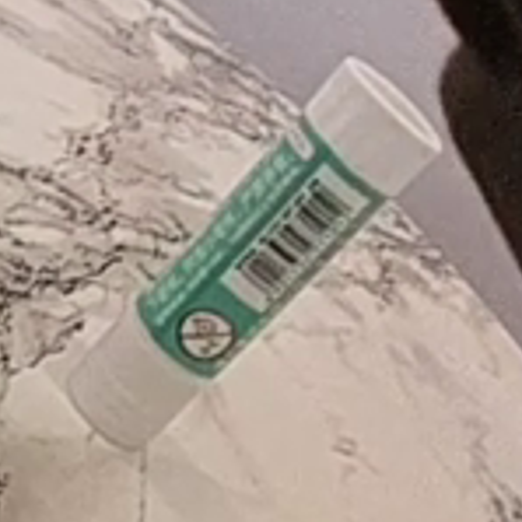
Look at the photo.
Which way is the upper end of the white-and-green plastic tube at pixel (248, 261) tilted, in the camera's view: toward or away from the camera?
toward
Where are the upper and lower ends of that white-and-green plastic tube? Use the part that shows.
(403, 94) and (91, 424)
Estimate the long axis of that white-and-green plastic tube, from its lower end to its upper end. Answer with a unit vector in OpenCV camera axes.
[0.66, -0.67, -0.33]
